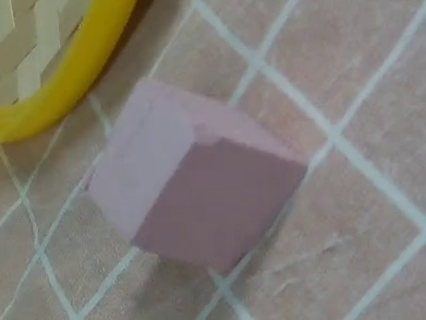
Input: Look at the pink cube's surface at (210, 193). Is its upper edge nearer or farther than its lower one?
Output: Nearer
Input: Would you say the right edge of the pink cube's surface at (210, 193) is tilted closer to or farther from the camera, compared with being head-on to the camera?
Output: Farther from the camera
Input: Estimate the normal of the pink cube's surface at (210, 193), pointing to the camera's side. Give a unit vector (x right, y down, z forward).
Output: [0.41, 0.49, -0.77]
